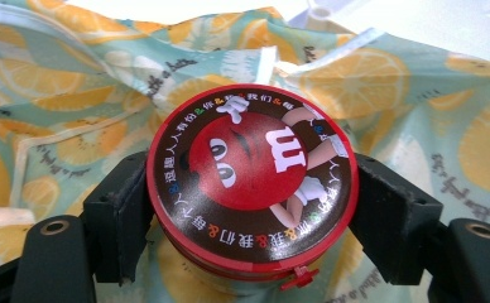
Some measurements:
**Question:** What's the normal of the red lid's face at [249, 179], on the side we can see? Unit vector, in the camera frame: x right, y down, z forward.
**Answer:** (0.06, -0.51, -0.86)

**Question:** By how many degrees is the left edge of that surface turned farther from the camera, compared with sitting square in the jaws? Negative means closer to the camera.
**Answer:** 1

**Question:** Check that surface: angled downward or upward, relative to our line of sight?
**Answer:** Upward.

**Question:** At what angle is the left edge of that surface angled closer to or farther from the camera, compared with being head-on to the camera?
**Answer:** 5 degrees closer to the camera.

